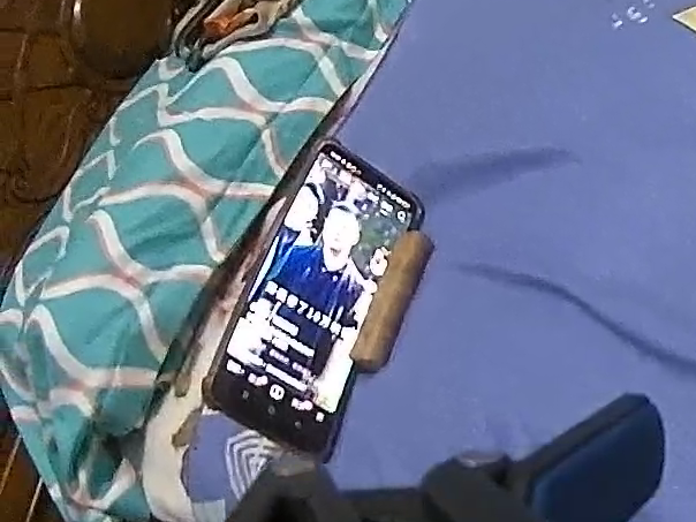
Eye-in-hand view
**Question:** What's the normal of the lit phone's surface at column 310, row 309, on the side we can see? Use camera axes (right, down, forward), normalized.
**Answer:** [0.28, -0.24, -0.93]

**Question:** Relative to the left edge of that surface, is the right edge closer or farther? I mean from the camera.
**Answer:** farther

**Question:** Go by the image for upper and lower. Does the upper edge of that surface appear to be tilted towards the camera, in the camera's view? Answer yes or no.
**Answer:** no

